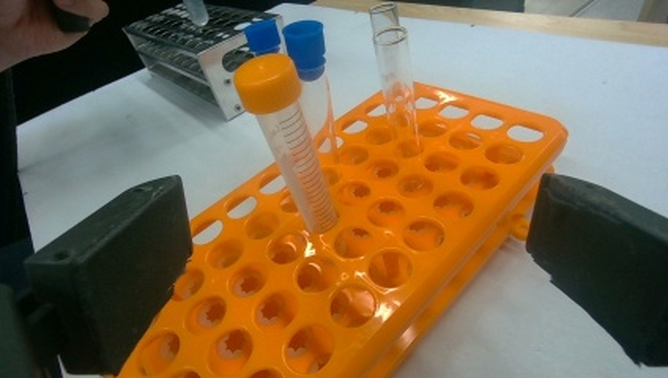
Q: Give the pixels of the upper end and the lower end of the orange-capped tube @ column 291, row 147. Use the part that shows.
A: column 255, row 58 and column 325, row 231
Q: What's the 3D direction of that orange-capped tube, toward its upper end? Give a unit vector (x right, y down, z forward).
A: (-0.20, -0.64, -0.75)
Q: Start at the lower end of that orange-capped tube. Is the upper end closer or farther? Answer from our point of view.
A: Closer
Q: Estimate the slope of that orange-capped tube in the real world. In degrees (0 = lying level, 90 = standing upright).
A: 85°
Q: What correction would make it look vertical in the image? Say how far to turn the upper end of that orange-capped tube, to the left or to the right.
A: Turn it to the right by 22°
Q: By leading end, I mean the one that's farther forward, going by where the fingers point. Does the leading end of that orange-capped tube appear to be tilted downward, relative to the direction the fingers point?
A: Yes
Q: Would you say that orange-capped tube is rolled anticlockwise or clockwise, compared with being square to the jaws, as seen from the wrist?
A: Anticlockwise
